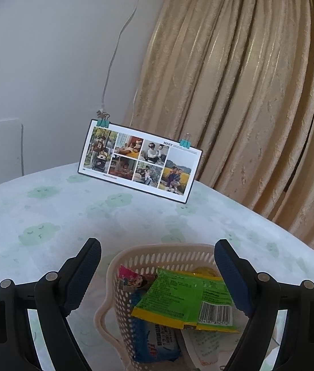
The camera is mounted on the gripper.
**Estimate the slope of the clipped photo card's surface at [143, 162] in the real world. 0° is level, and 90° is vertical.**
72 deg.

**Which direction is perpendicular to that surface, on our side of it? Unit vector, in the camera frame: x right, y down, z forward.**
(0.04, 0.15, -0.99)

